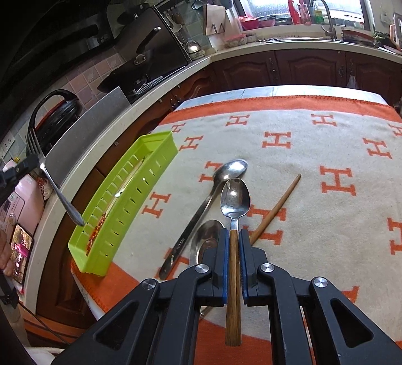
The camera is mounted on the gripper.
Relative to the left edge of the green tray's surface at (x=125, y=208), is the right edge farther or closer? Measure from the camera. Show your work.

Normal (right, down, forward): (0.83, 0.16, -0.53)
Result: Farther.

